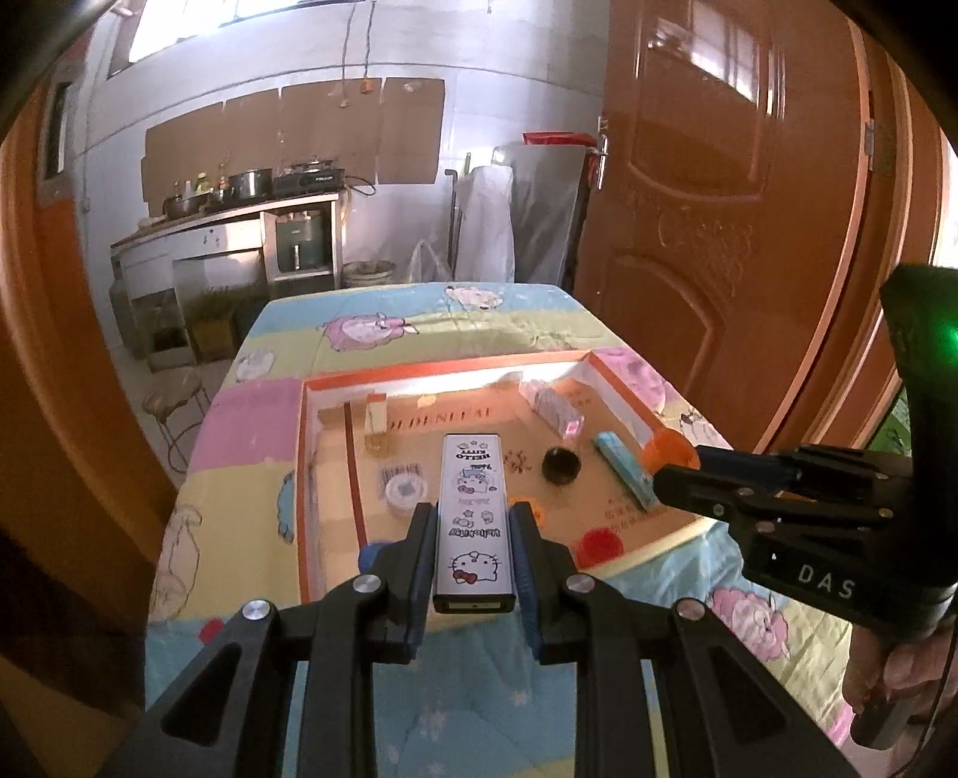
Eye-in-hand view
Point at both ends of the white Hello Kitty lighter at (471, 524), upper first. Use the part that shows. (469, 434) and (473, 613)
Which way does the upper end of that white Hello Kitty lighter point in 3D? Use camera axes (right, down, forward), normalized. (-0.04, -0.70, 0.71)
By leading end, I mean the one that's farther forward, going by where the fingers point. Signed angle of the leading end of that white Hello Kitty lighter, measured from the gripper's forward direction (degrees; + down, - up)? -34
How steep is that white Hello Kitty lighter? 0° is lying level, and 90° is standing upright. 10°
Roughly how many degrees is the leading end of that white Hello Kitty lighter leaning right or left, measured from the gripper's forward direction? 2° left
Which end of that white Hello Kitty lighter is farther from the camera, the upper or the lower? upper
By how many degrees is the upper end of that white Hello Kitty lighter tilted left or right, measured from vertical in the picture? 2° left
